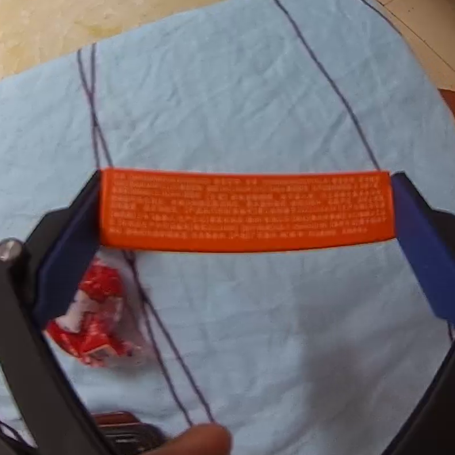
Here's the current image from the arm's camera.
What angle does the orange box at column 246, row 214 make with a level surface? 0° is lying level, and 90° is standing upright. 8 deg
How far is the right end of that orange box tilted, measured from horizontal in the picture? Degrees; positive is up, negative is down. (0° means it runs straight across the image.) 1
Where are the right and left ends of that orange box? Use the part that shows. column 393, row 204 and column 100, row 208
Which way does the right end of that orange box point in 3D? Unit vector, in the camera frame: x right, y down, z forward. [1.00, -0.01, 0.06]
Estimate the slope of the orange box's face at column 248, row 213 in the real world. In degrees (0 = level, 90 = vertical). 9 deg
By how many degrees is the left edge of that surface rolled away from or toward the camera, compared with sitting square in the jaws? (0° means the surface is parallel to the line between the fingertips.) 6 deg toward
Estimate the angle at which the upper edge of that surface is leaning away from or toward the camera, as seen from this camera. 8 deg away
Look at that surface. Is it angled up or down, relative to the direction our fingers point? up
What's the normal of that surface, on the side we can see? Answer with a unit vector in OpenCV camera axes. [0.06, -0.10, -0.99]
